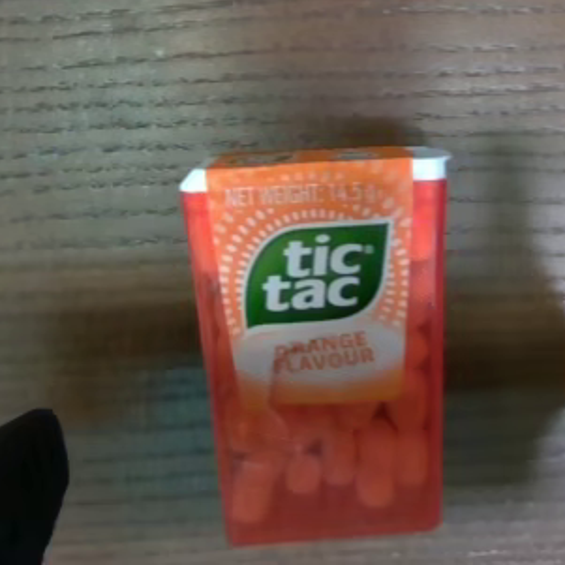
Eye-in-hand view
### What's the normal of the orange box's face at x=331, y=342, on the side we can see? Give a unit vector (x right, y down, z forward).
(-0.04, 0.34, -0.94)

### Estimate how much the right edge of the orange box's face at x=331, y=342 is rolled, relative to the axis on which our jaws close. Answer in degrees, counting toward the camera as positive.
-6

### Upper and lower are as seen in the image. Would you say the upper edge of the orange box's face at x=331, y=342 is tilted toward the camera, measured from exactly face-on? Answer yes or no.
yes

